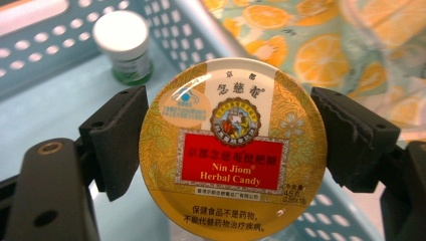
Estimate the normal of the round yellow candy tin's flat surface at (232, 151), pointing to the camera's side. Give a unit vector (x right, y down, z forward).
(-0.04, 0.07, -1.00)
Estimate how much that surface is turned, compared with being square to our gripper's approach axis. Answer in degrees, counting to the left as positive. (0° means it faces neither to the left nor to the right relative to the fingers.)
2
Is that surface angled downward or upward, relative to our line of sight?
Down.
